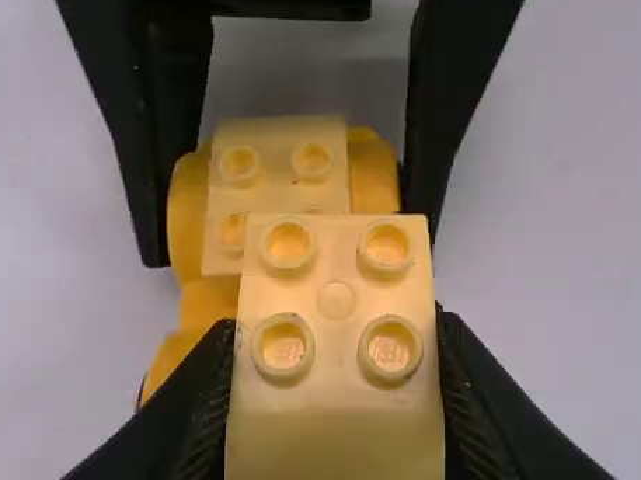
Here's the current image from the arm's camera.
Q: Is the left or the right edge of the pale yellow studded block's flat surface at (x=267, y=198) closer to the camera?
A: The right edge.
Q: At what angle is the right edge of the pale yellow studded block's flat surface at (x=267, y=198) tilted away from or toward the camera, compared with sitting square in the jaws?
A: Toward the camera by 7°.
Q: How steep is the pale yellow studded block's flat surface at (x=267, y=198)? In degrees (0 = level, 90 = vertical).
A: 6°.
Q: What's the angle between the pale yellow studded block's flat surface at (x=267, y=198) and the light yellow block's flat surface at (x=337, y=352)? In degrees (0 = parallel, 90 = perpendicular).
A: 6°.
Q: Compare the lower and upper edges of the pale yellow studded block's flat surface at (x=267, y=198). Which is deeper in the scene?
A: The upper edge.
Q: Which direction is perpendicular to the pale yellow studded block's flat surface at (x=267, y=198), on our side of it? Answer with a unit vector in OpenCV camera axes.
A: x=-0.15, y=-0.29, z=-0.94
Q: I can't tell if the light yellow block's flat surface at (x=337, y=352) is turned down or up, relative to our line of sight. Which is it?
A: Up.
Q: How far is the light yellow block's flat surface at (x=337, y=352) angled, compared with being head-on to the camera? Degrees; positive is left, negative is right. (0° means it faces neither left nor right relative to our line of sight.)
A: 2
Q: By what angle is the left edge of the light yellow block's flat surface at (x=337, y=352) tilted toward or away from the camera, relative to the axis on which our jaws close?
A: Away from the camera by 2°.
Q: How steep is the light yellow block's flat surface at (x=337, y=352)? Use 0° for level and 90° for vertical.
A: 1°.
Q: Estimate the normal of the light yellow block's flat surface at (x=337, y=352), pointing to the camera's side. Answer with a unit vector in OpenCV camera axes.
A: x=-0.06, y=-0.36, z=-0.93
